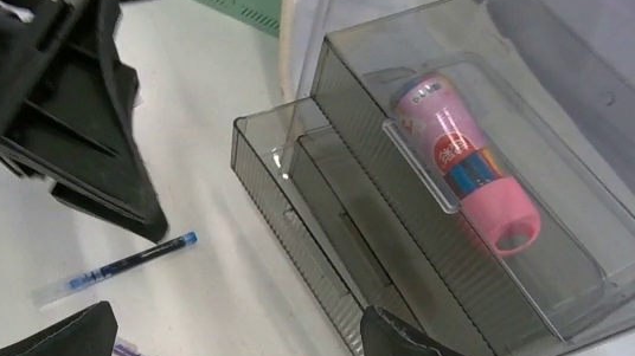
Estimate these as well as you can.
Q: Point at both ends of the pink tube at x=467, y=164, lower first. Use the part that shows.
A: x=528, y=247 and x=408, y=83
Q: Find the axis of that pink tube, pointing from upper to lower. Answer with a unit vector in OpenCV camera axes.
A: [0.45, 0.77, -0.44]
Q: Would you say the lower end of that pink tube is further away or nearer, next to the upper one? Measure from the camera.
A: Nearer.
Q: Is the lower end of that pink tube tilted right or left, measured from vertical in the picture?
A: Right.
